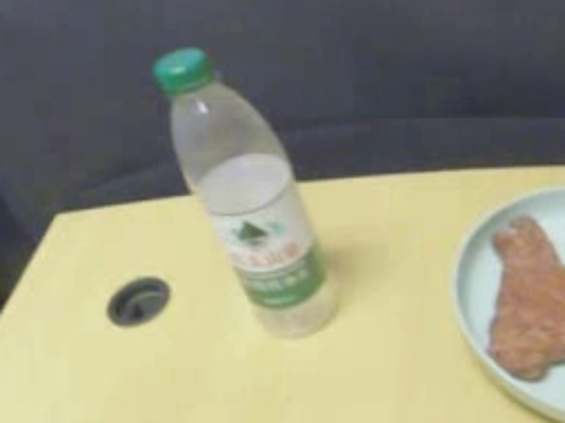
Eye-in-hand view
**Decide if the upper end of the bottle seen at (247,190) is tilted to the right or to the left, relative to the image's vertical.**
to the left

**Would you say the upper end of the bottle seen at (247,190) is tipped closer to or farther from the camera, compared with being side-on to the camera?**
closer to the camera

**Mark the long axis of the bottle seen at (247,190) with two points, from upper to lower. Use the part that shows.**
(174,51) and (309,333)

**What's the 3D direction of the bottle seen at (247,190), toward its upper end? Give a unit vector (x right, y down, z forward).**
[-0.31, -0.84, -0.45]

